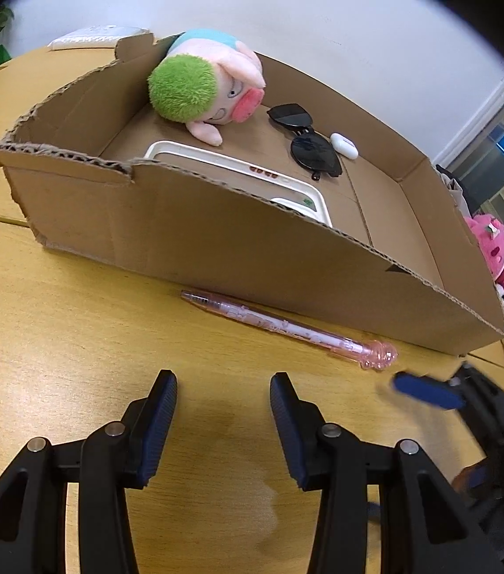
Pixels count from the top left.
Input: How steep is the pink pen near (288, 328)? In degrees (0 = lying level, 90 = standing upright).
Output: 2°
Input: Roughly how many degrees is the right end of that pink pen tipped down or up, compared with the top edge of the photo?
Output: down by 18°
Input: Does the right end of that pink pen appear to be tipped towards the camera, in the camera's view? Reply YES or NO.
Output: NO
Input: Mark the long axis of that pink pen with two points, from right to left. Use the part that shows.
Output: (394, 363) and (181, 292)
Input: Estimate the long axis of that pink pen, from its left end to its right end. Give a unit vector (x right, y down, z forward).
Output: [0.92, 0.32, 0.24]
